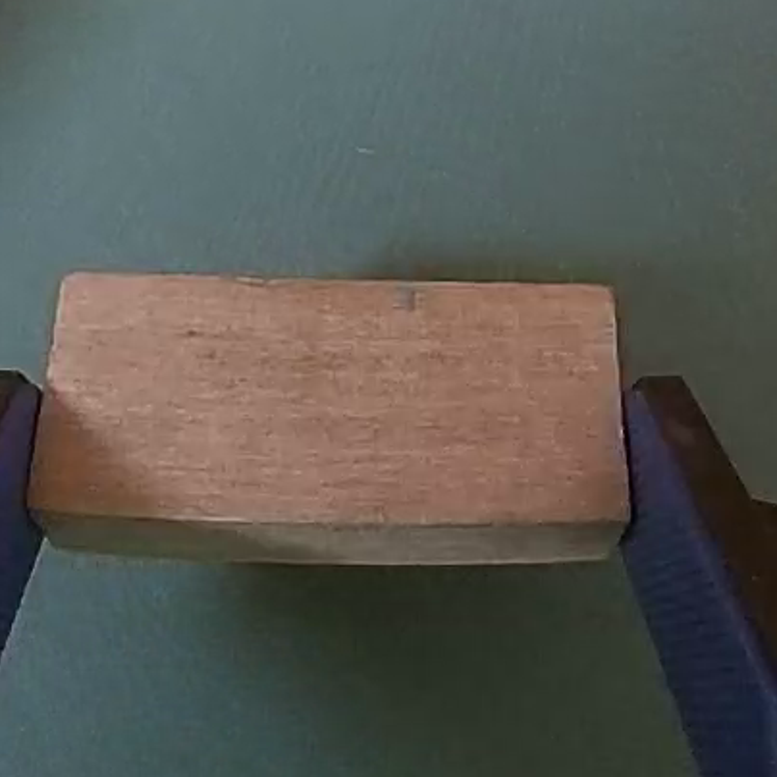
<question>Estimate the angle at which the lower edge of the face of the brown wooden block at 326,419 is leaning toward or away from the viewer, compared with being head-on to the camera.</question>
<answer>19° toward the viewer.</answer>
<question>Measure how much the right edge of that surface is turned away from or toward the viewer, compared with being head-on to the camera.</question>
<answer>0°.</answer>
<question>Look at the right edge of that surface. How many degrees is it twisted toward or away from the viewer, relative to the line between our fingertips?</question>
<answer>1° toward the viewer.</answer>
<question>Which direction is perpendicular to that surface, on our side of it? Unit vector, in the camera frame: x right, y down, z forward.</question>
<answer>(0.04, -0.36, -0.93)</answer>
